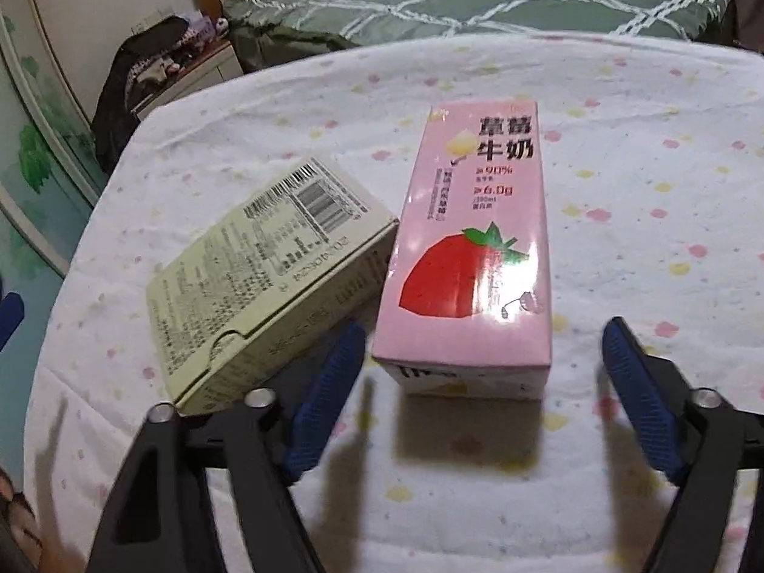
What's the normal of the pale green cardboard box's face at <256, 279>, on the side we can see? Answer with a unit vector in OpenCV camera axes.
(-0.28, -0.49, -0.83)
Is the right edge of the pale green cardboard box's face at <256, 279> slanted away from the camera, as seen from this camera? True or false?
false
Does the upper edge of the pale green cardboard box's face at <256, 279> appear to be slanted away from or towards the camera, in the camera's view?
away from the camera
